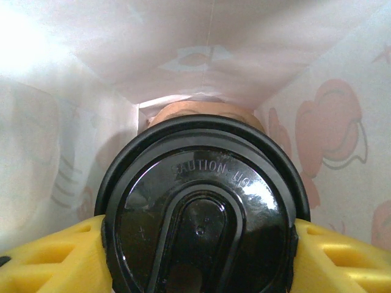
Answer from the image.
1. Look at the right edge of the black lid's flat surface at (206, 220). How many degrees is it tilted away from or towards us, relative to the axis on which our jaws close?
0 degrees
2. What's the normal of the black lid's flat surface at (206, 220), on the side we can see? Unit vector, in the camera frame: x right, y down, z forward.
(-0.02, -0.03, -1.00)
